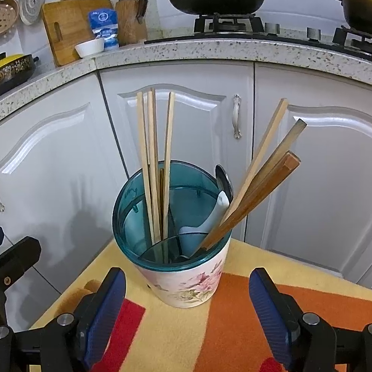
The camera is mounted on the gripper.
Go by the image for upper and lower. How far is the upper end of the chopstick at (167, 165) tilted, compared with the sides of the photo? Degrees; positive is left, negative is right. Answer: -3
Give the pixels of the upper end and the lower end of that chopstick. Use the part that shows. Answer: (171, 91) and (164, 239)
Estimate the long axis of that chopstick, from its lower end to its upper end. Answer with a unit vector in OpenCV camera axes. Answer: x=0.06, y=-0.99, z=-0.13
